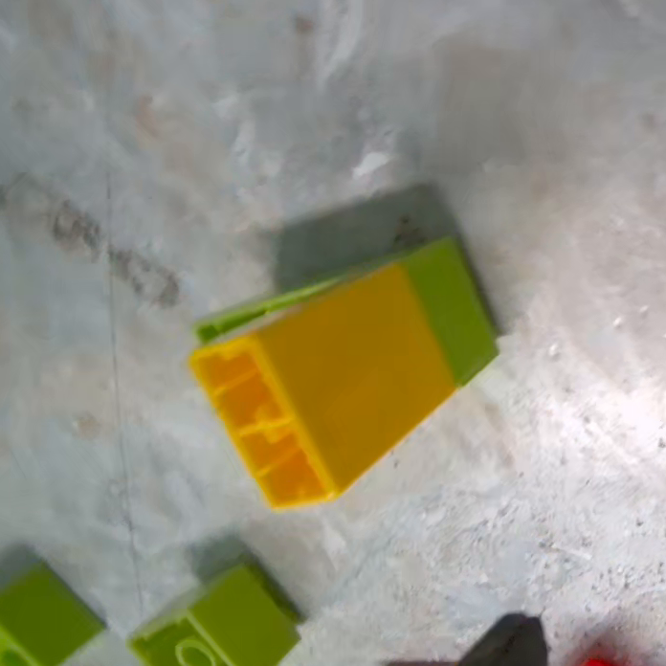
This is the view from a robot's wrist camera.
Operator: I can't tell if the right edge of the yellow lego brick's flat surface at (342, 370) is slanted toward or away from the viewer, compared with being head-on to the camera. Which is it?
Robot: Away from the viewer.
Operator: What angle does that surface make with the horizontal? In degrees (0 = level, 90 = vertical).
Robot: 81 degrees.
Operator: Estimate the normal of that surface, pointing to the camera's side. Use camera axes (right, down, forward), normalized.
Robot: x=0.56, y=-0.19, z=-0.81
